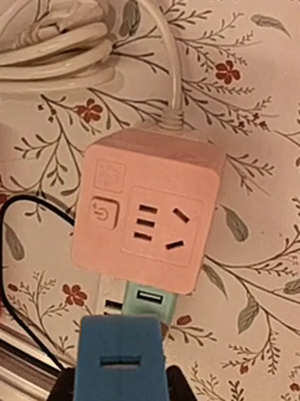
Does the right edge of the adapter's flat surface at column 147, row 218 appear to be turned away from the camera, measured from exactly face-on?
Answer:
No
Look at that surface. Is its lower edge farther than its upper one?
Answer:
Yes
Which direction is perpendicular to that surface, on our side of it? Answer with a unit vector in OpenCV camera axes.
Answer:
(-0.18, 0.27, -0.95)
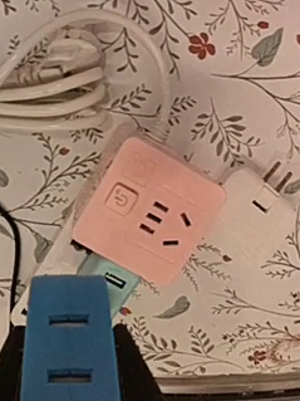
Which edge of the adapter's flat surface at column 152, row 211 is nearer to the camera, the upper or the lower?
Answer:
The upper edge
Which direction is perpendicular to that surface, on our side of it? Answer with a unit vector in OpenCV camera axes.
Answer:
(0.11, 0.23, -0.97)
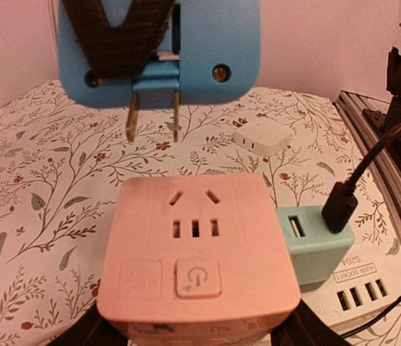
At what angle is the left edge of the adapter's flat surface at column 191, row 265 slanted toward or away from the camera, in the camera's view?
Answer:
2 degrees away from the camera
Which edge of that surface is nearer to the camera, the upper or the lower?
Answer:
The lower edge
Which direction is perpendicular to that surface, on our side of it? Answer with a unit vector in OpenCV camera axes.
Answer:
(-0.01, -0.75, -0.66)
